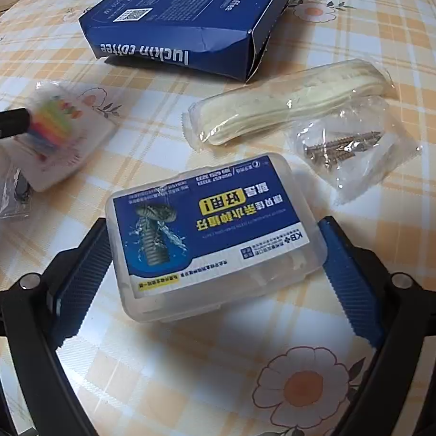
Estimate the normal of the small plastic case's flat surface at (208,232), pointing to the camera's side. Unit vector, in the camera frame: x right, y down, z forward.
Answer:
[0.01, -0.35, -0.94]
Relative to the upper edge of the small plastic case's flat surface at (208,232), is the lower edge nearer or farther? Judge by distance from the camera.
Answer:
nearer
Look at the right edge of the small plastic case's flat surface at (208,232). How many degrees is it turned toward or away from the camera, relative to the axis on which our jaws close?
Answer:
0°
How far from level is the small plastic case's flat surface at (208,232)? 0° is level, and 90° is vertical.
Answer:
10°
